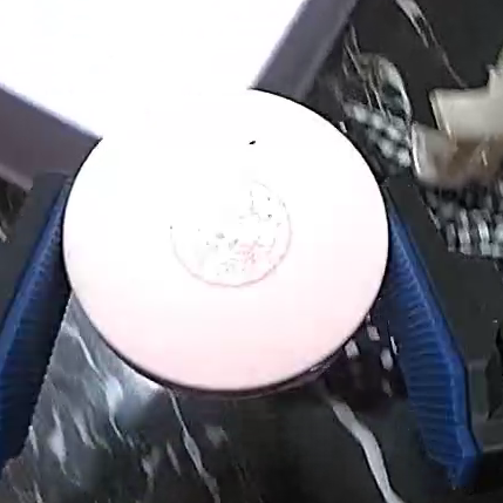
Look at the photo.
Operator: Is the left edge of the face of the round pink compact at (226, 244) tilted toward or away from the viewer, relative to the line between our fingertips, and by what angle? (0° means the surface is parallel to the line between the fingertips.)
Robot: Toward by 1°
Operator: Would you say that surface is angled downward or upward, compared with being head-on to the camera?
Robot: Up
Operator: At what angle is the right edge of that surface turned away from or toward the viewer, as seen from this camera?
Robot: Away by 2°
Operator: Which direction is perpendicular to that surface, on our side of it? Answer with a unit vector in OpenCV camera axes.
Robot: (0.07, -0.29, -0.96)
